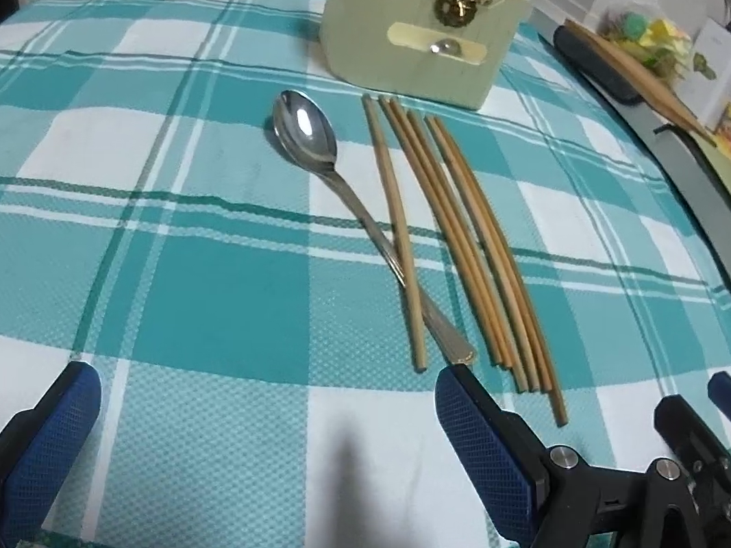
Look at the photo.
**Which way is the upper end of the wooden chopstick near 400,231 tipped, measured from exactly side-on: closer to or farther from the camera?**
farther from the camera

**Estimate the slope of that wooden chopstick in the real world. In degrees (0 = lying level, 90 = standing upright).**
1°

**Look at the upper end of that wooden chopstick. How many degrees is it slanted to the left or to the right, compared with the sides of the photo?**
12° to the left

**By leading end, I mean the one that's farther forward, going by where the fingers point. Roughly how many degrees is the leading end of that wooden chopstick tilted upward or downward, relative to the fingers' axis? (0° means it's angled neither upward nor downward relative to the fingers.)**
34° upward

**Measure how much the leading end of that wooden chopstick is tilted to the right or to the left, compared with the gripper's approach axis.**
4° to the right

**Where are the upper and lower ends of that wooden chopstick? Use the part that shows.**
366,94 and 423,371

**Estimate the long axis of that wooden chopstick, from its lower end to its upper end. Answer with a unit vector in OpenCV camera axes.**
x=-0.09, y=-0.79, z=0.60

